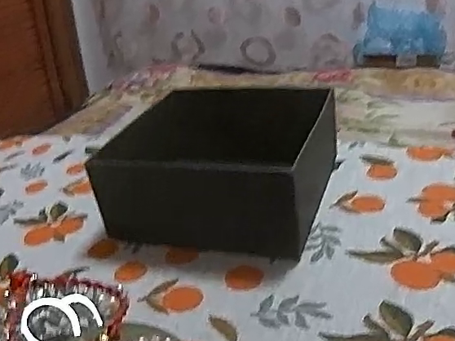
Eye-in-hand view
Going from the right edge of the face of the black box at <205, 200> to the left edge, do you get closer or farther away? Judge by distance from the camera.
farther away
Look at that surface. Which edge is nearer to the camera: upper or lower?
upper
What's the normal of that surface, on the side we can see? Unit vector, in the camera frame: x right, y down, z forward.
x=-0.33, y=0.49, z=-0.81
